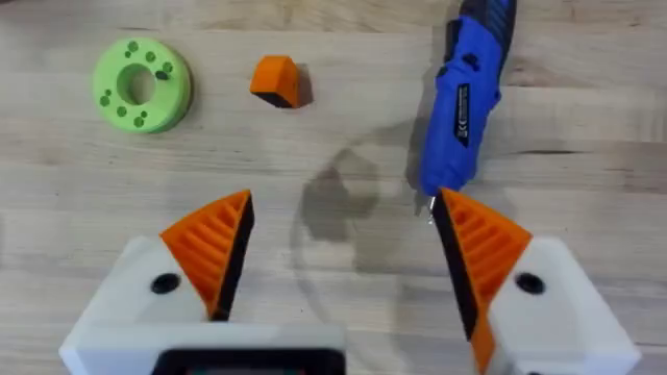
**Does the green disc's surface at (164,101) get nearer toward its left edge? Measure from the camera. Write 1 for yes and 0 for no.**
0

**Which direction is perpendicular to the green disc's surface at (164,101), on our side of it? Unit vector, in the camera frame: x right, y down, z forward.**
x=-0.10, y=0.07, z=-0.99

